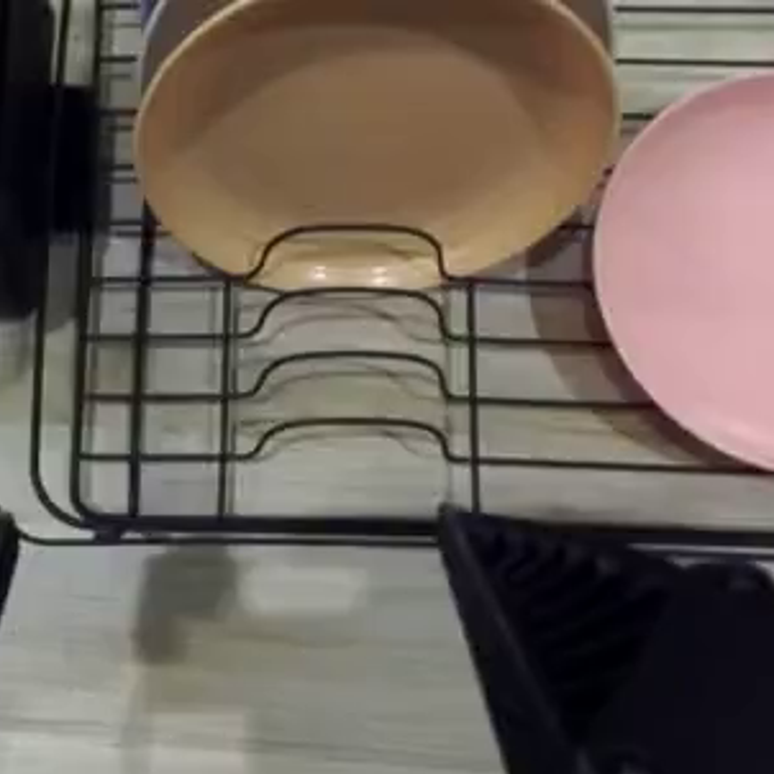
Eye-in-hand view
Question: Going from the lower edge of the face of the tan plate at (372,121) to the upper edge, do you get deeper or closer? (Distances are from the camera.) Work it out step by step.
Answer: Normal (right, down, forward): [0.03, 0.86, -0.51]
Result: closer

